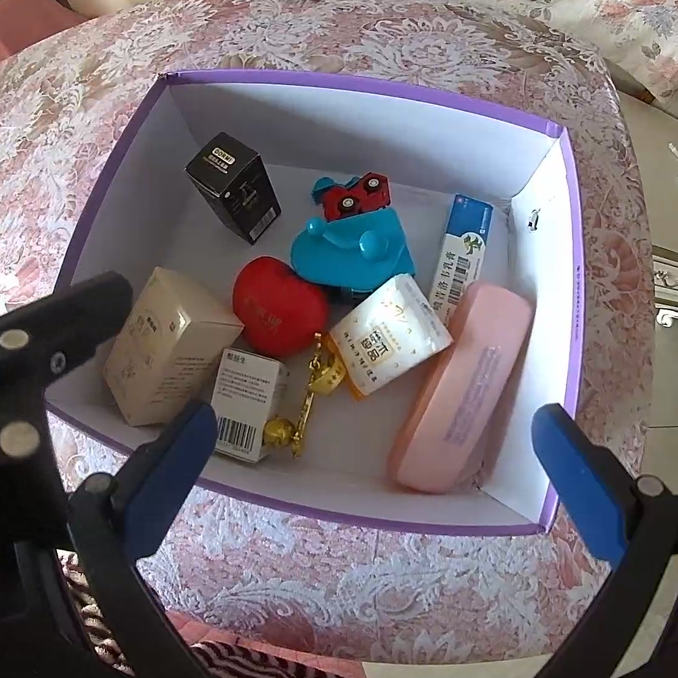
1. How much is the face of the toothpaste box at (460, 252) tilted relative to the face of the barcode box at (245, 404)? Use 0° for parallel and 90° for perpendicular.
2°
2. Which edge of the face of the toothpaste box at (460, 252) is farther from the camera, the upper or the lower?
upper
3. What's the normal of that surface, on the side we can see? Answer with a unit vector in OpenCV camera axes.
(-0.05, -0.16, -0.99)
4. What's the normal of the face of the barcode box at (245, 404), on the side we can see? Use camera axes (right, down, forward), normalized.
(-0.02, -0.15, -0.99)
